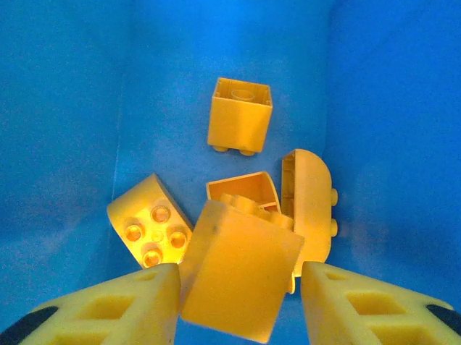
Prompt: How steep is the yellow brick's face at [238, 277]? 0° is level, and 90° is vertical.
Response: 3 degrees

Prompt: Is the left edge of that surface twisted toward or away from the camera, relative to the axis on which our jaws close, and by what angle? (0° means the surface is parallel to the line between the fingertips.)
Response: 7 degrees toward

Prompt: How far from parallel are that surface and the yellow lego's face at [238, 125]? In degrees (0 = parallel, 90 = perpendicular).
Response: 38 degrees

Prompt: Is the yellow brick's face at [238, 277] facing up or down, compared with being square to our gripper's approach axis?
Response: up

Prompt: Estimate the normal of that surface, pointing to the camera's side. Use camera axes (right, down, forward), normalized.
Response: (0.09, -0.05, -1.00)

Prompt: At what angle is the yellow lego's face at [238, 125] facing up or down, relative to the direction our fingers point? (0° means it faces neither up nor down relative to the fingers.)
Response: 8 degrees down

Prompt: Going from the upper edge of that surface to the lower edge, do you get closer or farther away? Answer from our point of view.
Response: farther away

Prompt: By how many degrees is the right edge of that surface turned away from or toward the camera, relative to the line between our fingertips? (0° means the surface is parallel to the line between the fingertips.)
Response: 3 degrees toward

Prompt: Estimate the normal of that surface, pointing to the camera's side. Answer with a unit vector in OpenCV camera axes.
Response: (-0.08, 0.56, -0.83)

